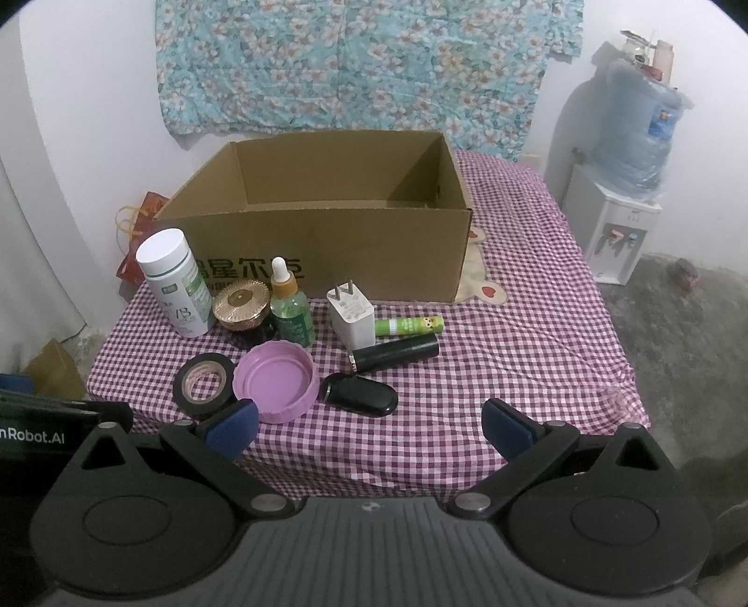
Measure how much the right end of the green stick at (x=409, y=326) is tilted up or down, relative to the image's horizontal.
5° up
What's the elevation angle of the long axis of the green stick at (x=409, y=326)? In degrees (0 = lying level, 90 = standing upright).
1°
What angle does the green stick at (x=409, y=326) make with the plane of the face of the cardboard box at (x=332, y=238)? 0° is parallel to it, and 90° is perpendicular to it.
7°
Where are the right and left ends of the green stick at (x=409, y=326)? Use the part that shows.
(x=444, y=324) and (x=374, y=329)
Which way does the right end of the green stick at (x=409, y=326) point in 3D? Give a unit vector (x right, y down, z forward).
[1.00, -0.08, 0.01]
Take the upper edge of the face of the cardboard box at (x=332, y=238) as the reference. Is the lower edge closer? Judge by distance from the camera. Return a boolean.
False
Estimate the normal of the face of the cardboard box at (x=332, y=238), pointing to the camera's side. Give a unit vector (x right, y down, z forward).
[-0.06, 0.73, -0.68]
